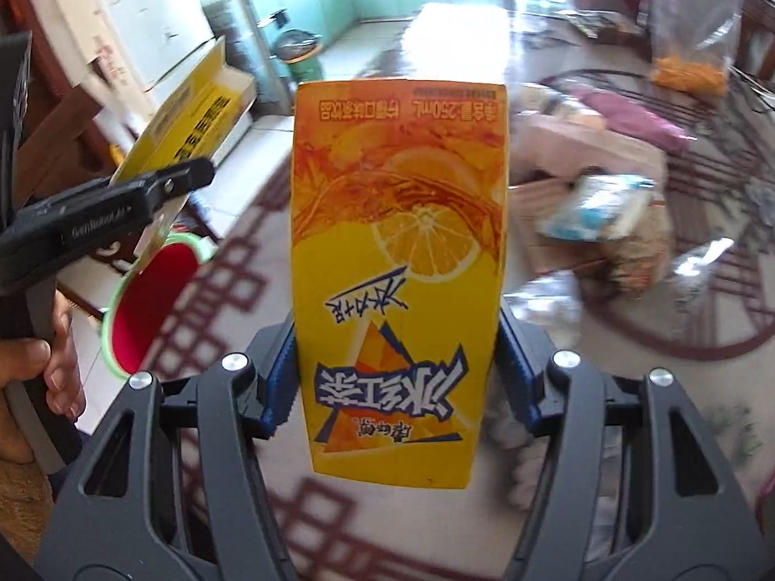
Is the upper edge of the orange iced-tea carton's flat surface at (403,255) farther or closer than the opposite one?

closer

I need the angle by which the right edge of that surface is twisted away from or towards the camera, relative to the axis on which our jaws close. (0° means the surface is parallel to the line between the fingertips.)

towards by 7°

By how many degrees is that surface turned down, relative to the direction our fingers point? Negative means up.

-12

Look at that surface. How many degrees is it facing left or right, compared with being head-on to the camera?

left by 7°

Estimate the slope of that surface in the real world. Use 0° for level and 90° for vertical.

42°

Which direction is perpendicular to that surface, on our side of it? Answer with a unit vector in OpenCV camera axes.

[-0.16, 0.29, -0.94]

